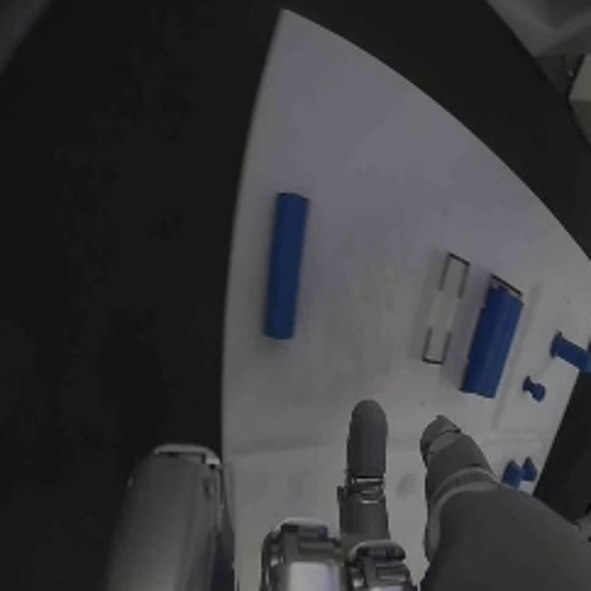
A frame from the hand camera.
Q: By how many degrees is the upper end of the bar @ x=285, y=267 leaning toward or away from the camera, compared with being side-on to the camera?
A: Toward by 2 degrees
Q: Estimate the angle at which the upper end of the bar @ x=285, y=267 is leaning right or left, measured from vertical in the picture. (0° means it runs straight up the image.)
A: Right by 6 degrees
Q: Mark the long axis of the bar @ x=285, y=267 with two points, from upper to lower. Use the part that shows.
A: x=293, y=193 and x=279, y=340
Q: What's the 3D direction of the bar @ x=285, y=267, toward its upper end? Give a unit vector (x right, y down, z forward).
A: x=0.10, y=-0.99, z=-0.10
